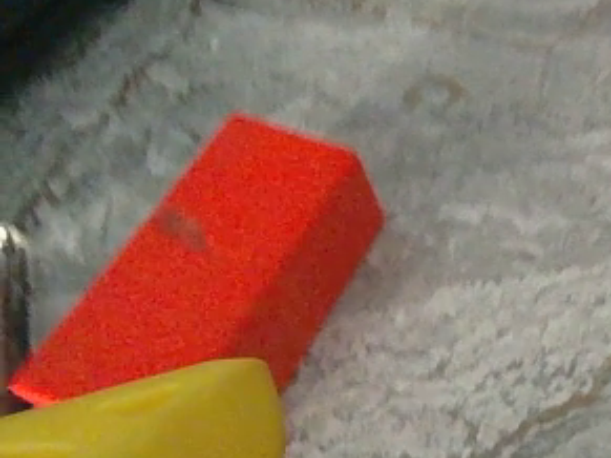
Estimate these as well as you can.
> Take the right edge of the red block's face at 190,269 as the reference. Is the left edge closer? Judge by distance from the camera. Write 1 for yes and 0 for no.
0
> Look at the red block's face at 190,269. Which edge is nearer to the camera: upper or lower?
Lower
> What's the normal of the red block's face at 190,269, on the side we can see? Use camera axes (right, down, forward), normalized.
[-0.26, -0.47, -0.84]
